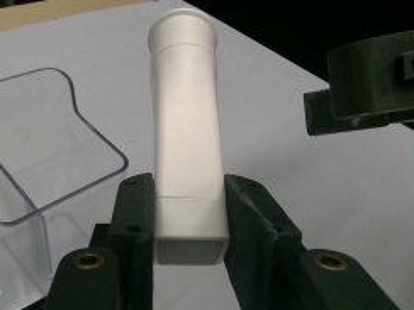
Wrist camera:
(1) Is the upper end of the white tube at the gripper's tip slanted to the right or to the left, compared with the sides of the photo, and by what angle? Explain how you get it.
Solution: Ends: upper x=180, y=8; lower x=194, y=264
Result: Left by 3 degrees.
